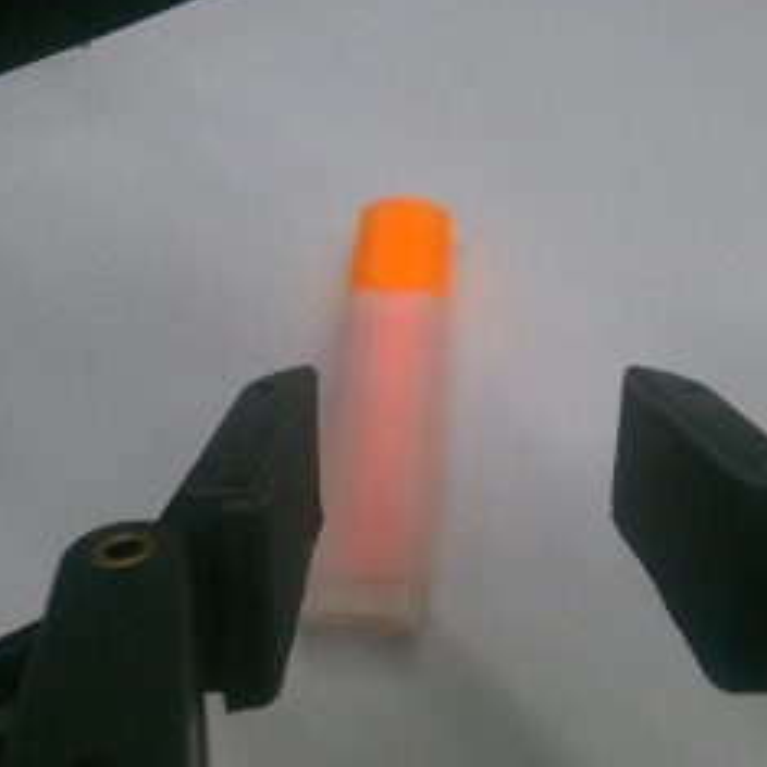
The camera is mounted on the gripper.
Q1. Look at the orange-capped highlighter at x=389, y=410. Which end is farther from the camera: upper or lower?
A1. Upper.

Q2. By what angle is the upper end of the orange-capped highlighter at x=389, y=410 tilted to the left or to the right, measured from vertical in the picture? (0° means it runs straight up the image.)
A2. 6° right.

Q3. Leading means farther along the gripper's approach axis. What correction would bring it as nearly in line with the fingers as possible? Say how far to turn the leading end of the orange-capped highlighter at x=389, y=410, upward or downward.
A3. Turn it 37° down.

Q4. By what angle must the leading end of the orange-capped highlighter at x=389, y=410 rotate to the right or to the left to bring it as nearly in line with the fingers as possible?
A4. Turn it 7° left.

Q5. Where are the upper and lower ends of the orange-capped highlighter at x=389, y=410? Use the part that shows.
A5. x=413, y=198 and x=365, y=628

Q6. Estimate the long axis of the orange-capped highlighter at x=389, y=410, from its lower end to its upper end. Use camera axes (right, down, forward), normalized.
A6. (0.10, -0.82, 0.56)

